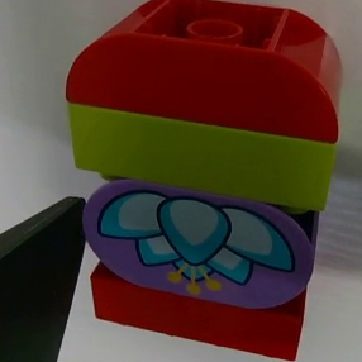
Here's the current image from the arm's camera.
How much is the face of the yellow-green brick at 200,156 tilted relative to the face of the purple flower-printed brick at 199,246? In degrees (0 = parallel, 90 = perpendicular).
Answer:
1 deg
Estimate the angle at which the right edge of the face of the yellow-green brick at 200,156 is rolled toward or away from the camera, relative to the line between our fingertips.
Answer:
toward the camera by 10 deg
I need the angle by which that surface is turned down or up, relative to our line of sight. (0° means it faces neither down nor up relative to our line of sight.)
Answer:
down by 33 deg
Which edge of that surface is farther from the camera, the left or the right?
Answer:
the left edge
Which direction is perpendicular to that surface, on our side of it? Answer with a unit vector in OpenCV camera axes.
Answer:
(-0.27, 0.57, -0.78)
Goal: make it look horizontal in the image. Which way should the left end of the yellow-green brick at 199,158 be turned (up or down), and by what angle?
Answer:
turn it down by 10 deg
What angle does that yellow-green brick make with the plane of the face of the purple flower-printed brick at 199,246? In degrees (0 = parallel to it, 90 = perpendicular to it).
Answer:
0 deg
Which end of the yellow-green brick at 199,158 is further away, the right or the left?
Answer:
the left end
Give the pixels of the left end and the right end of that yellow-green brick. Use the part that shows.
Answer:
63,133 and 330,181
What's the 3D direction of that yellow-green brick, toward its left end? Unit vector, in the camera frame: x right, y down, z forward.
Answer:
(-0.96, -0.19, 0.20)
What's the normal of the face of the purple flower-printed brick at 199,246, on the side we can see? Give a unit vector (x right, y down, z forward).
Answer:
(-0.27, 0.56, -0.79)
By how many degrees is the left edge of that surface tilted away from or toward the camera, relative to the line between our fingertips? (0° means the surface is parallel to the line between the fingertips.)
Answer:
away from the camera by 10 deg
